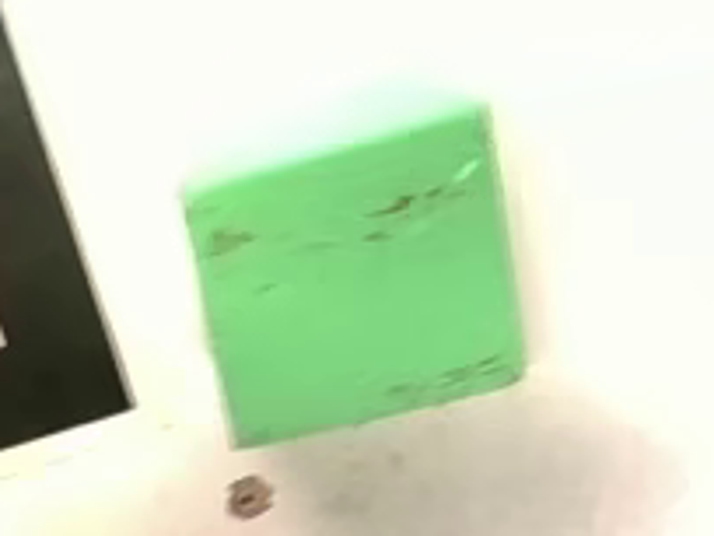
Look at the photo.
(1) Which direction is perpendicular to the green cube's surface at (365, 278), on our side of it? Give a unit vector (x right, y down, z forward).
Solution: [0.17, 0.24, -0.96]
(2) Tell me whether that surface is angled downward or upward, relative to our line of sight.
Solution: down
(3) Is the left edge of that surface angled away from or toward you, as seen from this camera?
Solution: toward
